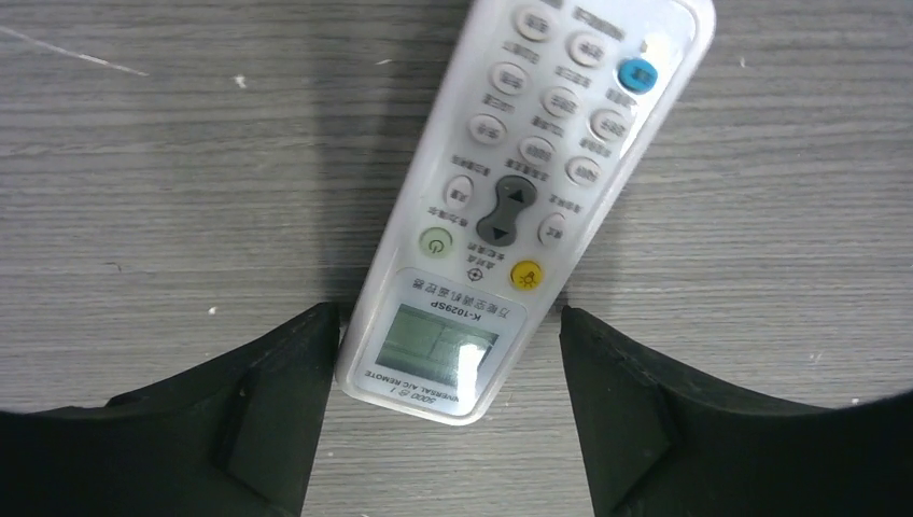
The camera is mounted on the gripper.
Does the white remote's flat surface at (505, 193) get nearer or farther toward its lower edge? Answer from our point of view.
farther

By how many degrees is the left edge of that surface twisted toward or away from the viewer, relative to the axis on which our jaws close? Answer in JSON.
{"direction": "toward", "degrees": 4}

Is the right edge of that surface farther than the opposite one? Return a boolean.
true

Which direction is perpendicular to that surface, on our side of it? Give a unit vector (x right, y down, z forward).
(0.07, 0.47, -0.88)

